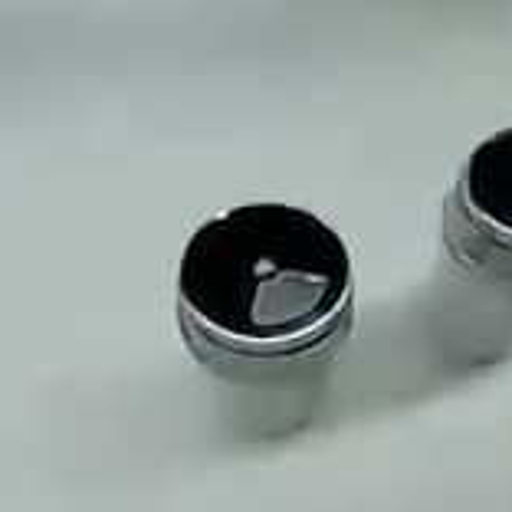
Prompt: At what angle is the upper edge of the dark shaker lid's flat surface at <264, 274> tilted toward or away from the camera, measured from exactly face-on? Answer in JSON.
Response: {"direction": "away", "degrees": 28}

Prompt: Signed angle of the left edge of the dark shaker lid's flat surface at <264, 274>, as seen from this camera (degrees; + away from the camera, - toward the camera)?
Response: -2

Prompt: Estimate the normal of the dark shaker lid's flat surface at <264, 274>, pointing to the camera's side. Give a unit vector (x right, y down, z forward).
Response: x=0.02, y=-0.49, z=-0.87

